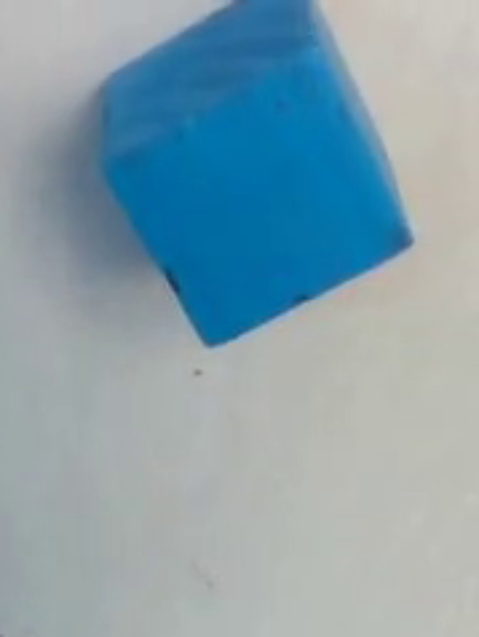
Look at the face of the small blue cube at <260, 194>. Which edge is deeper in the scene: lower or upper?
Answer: the lower edge
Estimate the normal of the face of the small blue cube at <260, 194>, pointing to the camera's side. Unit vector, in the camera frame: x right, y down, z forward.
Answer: (0.02, 0.49, -0.87)
